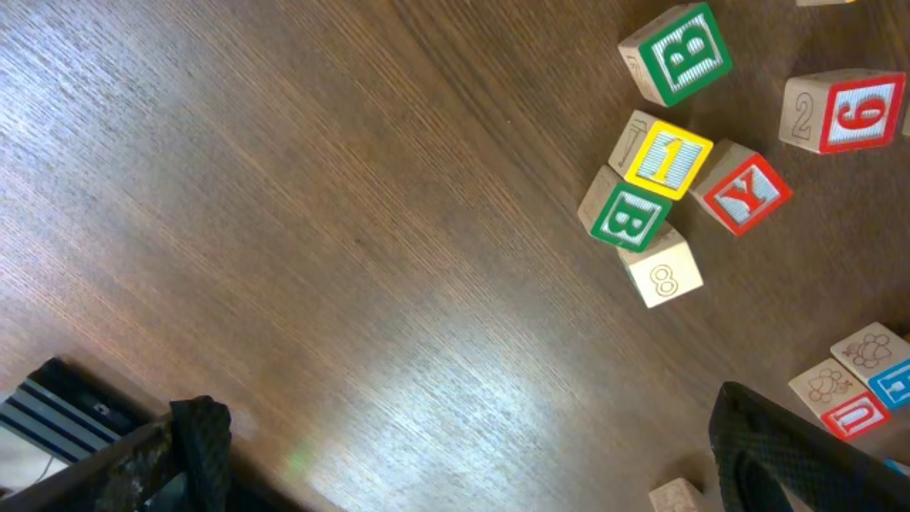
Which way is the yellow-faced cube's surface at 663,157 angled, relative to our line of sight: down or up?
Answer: Down
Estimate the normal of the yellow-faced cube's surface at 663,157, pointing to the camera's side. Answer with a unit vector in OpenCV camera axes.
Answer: [-0.05, 0.43, -0.90]
